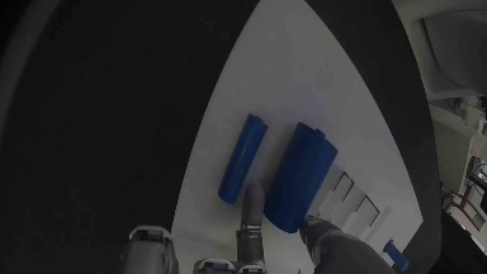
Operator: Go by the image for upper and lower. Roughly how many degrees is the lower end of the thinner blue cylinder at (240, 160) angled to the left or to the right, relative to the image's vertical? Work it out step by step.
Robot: Ends: lower (224, 201); upper (258, 118)
Result: 22° to the left.
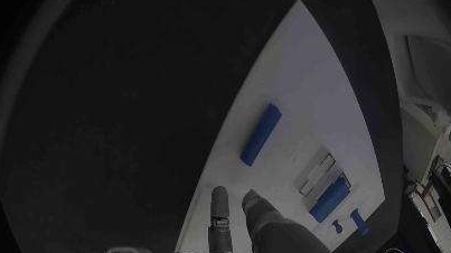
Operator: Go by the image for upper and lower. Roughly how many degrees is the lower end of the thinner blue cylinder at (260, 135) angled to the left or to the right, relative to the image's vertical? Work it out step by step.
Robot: Ends: lower (245, 162); upper (276, 108)
Result: 30° to the left.
